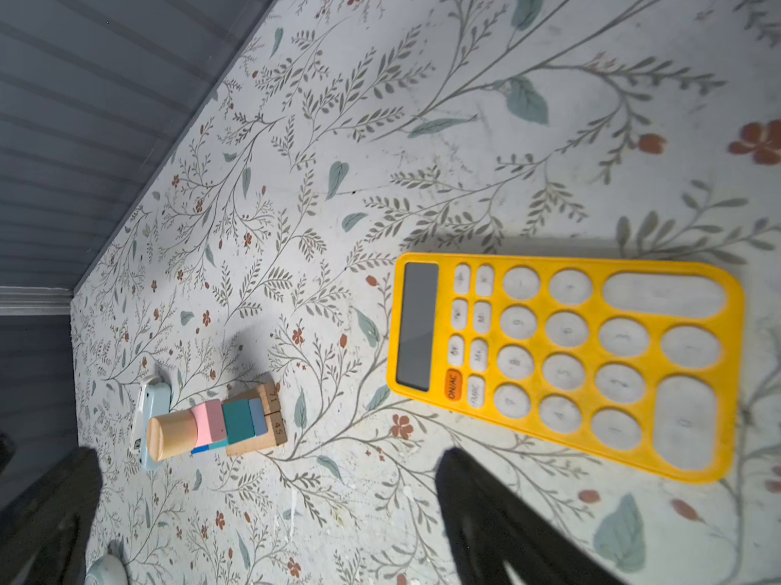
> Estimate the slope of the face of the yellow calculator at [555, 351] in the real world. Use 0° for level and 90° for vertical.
3°.
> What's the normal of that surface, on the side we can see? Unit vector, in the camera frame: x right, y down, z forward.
(-0.39, -0.01, -0.92)
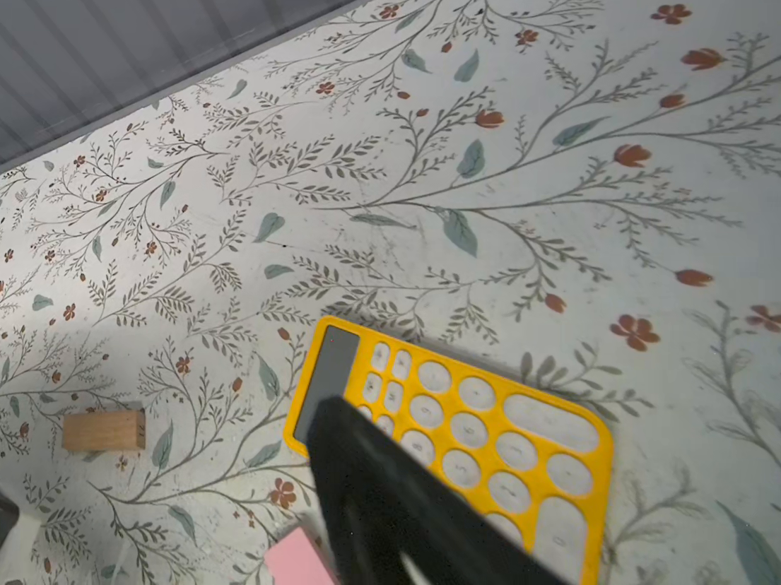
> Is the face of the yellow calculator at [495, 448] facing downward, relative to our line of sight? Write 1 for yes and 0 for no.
0
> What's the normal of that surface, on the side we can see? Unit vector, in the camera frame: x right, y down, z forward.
(-0.09, -0.36, -0.93)
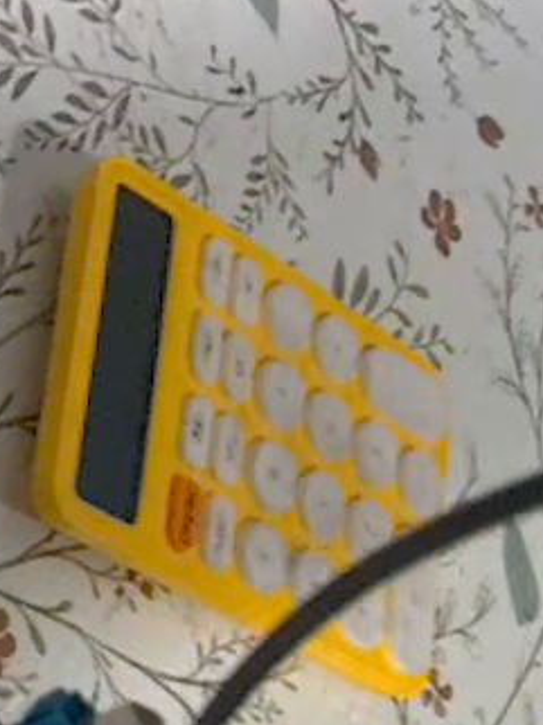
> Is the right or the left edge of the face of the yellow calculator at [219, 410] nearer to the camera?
Left.
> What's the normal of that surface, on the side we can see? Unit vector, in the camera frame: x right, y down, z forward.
(0.83, -0.16, -0.54)
